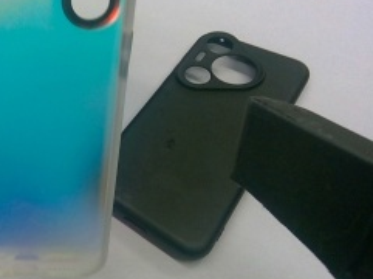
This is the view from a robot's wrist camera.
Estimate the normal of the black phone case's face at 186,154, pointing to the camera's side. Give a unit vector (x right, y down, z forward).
x=0.16, y=-0.55, z=-0.82
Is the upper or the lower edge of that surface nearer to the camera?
Lower
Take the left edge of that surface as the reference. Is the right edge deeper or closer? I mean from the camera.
Deeper
